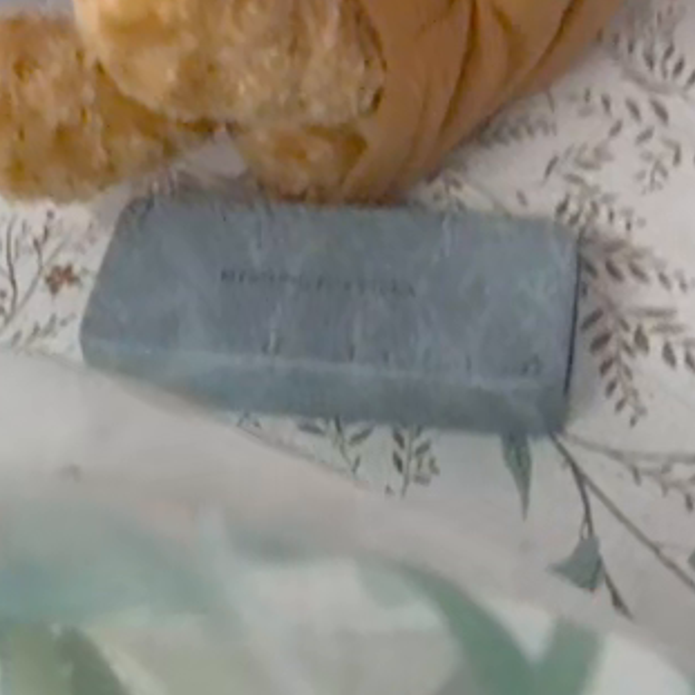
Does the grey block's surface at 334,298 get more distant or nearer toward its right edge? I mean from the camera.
nearer
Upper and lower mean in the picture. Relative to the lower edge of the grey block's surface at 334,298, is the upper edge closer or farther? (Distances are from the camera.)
farther
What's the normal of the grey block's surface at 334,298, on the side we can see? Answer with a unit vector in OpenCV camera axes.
(-0.11, -0.58, -0.81)
